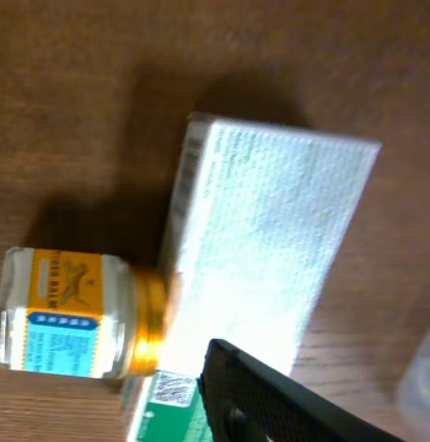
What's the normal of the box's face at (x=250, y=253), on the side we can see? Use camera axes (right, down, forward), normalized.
[0.37, 0.23, -0.90]
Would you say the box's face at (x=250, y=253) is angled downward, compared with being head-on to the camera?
yes
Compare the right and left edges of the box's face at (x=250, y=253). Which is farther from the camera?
the right edge
